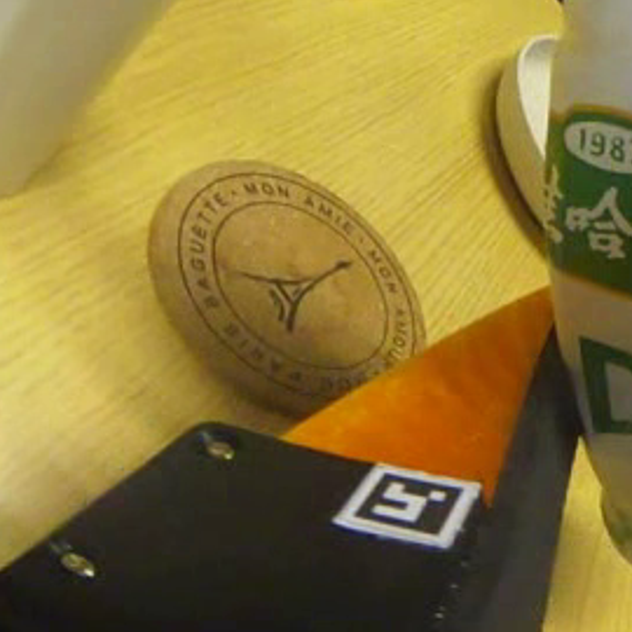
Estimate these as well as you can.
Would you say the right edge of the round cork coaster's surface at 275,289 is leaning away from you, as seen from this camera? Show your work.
Normal (right, down, forward): x=0.51, y=-0.42, z=-0.75
Result: Yep
